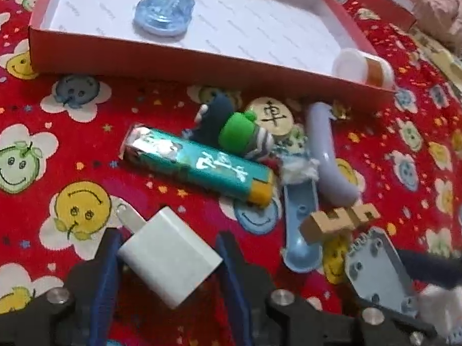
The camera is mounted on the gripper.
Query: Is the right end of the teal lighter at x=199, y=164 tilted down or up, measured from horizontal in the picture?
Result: down
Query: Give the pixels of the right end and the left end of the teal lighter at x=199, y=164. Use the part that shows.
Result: x=274, y=191 and x=124, y=138
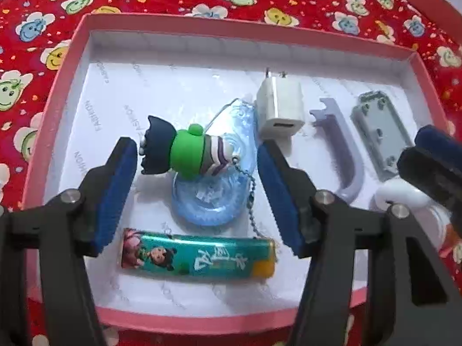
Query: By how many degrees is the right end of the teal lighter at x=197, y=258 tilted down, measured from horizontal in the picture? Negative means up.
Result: 5
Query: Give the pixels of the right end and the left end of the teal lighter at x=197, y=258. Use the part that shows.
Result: x=275, y=260 and x=121, y=246
